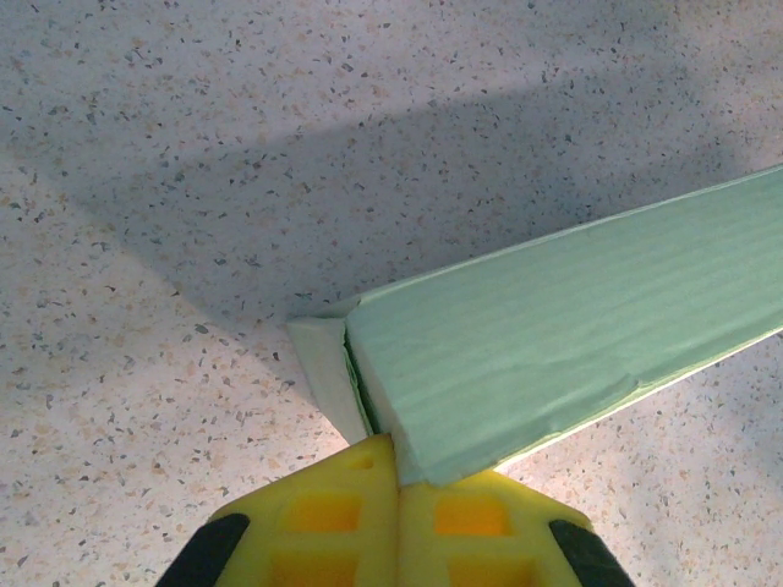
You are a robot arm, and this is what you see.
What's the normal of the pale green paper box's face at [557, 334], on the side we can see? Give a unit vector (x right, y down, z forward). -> [0.16, -0.52, -0.84]
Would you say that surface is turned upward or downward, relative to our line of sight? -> Upward
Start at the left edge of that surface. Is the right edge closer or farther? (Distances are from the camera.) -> Farther
